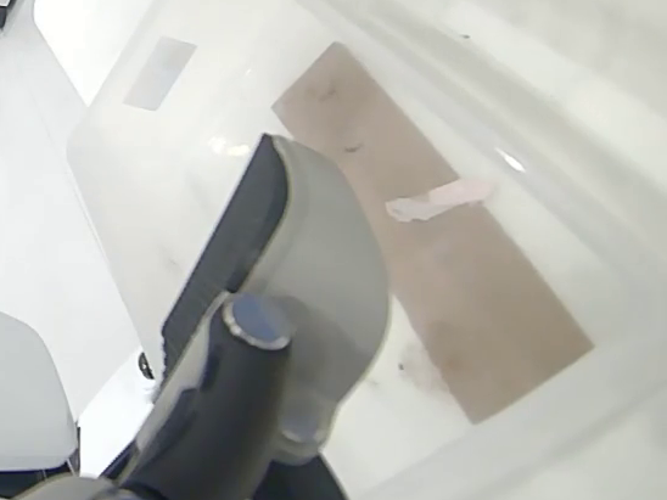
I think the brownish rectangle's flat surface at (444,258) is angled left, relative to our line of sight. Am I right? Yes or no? Yes.
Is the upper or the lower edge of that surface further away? Upper.
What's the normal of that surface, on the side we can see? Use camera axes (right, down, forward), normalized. (-0.59, -0.15, -0.79)
